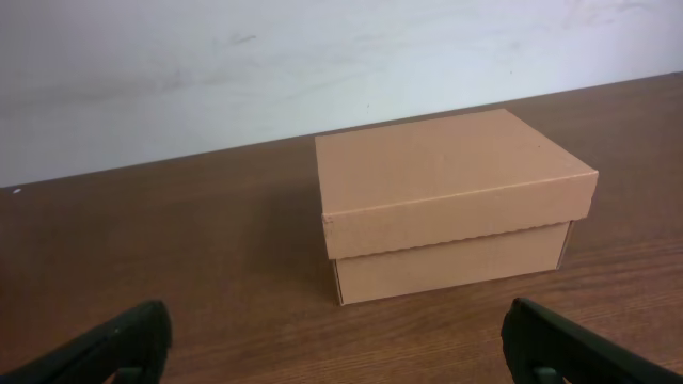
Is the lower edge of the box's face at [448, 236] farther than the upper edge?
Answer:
yes
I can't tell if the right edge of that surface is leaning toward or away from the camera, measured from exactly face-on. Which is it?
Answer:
away
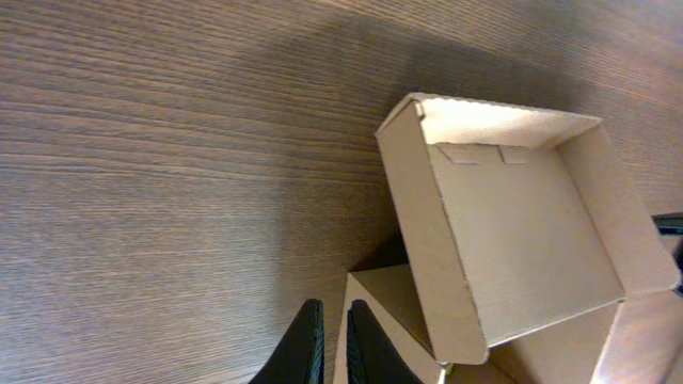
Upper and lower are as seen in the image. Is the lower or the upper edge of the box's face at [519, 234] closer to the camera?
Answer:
lower
